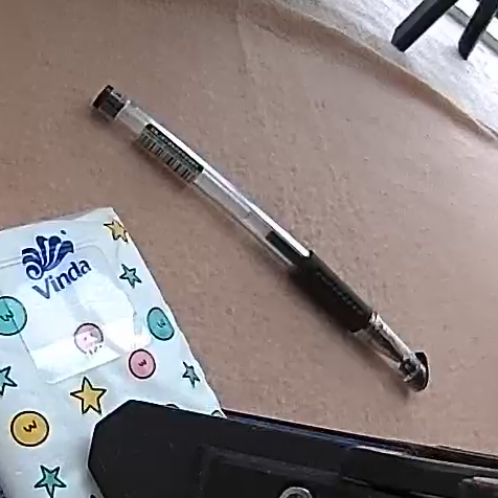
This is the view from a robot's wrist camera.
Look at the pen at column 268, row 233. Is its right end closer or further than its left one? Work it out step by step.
Ends: right column 428, row 384; left column 99, row 93
Axis, left to right (right, down, forward): (0.74, 0.64, 0.20)
Result: further

